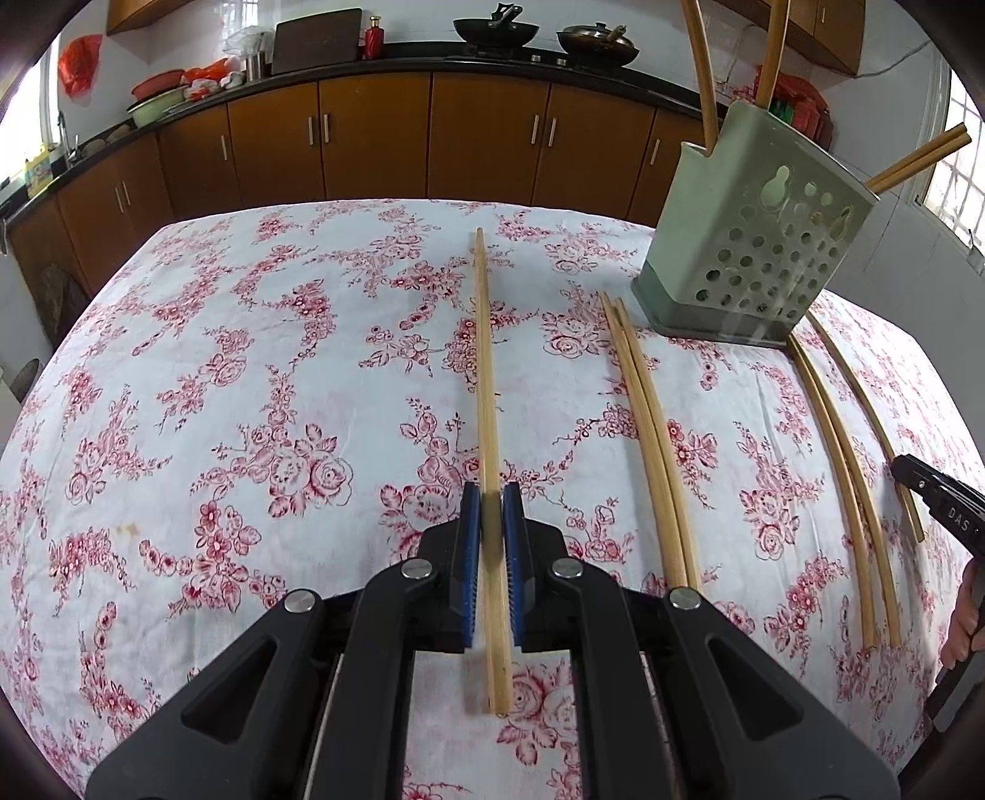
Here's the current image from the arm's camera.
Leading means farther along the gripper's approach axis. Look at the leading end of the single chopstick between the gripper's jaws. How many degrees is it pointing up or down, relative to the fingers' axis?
37° up
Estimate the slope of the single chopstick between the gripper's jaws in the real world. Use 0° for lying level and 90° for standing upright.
1°
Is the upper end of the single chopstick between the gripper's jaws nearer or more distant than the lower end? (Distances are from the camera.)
more distant
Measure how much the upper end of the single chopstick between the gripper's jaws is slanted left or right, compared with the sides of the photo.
3° left
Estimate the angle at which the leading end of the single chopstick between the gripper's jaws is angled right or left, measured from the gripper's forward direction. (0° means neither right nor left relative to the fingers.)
3° left
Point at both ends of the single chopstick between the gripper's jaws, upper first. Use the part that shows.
x=479, y=228 and x=501, y=716
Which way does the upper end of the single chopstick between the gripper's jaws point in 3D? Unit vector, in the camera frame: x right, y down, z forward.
x=-0.04, y=-0.79, z=0.61
